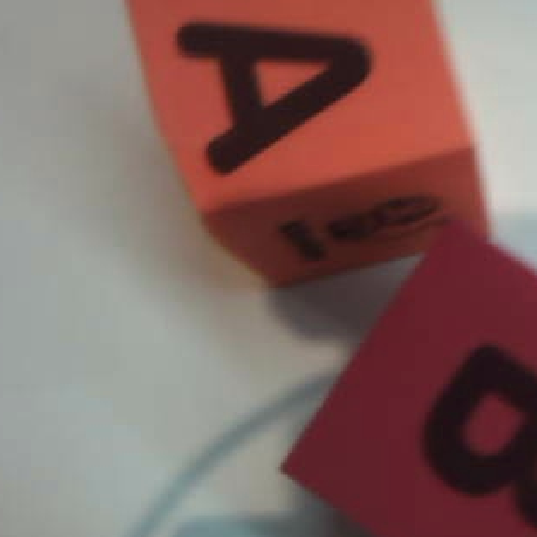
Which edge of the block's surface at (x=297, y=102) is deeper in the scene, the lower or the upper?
The upper edge.
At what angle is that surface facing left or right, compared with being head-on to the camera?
15 deg left.
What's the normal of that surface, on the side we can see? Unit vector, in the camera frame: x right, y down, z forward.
x=-0.29, y=-0.25, z=-0.93
